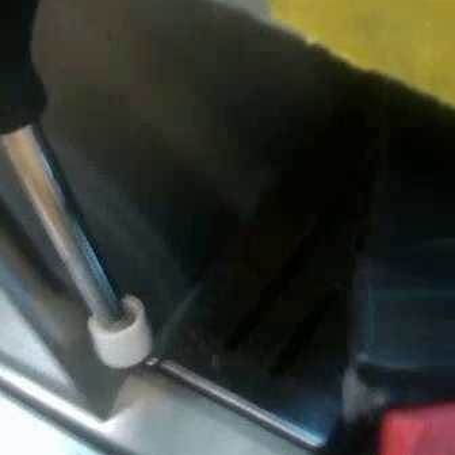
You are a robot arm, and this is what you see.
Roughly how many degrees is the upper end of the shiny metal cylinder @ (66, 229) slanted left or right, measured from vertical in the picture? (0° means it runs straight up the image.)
25° left
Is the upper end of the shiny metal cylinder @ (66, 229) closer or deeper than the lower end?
closer
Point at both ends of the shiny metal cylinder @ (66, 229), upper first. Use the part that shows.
(18, 129) and (112, 324)
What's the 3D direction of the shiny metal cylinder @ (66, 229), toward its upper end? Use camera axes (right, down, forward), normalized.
x=-0.13, y=-0.62, z=-0.78
